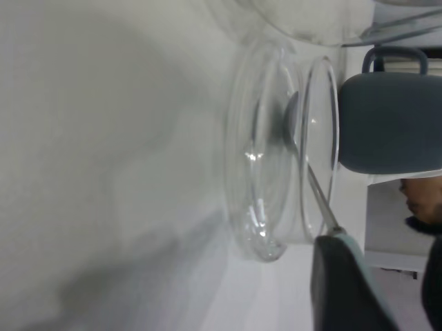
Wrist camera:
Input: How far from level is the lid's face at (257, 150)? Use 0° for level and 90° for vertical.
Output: 2 degrees.
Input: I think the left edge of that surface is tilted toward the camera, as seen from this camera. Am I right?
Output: Yes.
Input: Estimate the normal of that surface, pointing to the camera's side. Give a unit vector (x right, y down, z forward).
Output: x=0.90, y=0.06, z=-0.44
